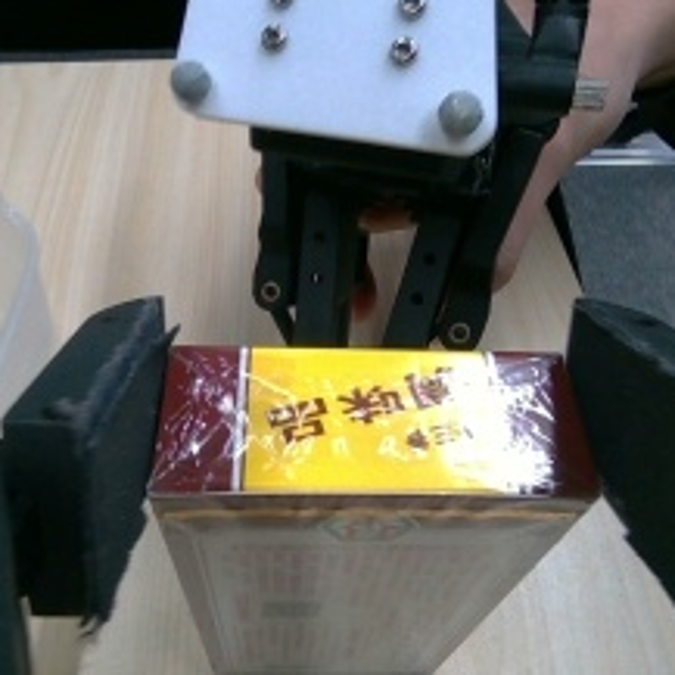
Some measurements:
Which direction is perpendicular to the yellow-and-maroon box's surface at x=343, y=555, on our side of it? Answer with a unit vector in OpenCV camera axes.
x=0.05, y=0.78, z=-0.62
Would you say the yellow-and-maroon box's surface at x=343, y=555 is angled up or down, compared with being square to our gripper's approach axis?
Down
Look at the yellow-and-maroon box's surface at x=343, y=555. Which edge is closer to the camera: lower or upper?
Upper
